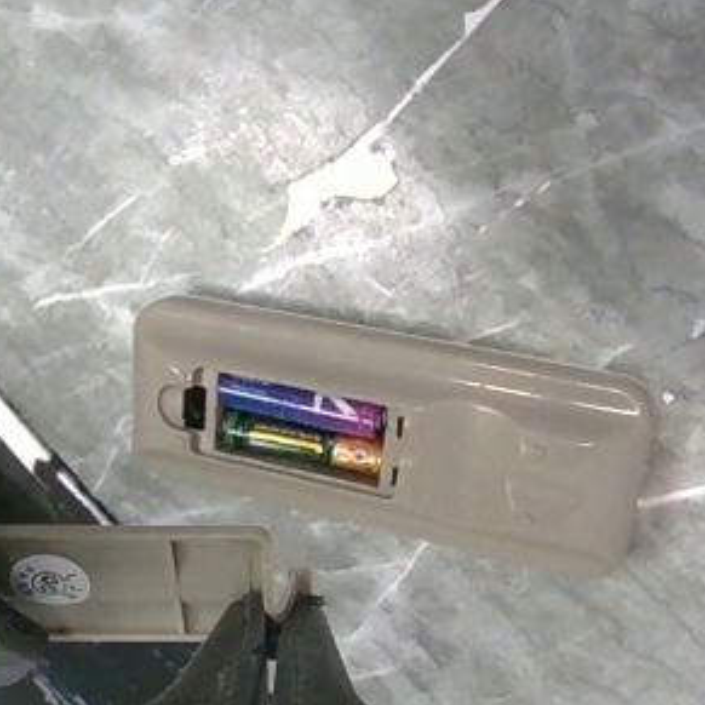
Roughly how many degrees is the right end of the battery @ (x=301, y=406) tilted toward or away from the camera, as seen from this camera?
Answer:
21 deg toward the camera.
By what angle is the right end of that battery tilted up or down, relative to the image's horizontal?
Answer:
13 deg down.
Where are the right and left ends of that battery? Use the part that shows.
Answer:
(x=385, y=425) and (x=216, y=387)
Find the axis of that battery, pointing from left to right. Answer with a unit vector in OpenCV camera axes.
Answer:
(0.93, 0.19, -0.32)
